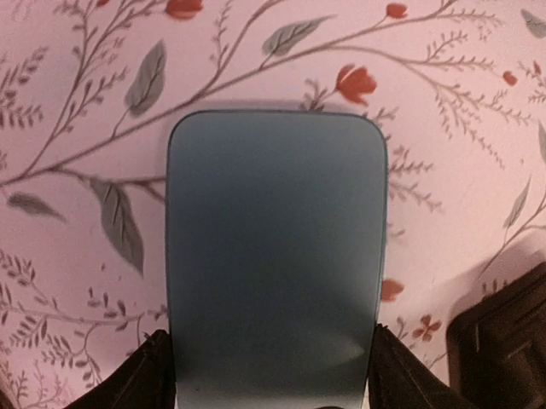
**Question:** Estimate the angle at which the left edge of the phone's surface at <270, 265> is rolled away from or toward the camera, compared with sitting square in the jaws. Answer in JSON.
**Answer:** {"direction": "toward", "degrees": 1}

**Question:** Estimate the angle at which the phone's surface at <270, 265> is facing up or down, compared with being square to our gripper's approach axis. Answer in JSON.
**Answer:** {"direction": "up", "degrees": 25}

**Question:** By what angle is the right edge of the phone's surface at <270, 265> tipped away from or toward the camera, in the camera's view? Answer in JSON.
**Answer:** {"direction": "none", "degrees": 0}

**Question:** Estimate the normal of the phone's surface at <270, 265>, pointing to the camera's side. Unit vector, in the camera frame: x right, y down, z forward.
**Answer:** x=0.01, y=0.01, z=-1.00

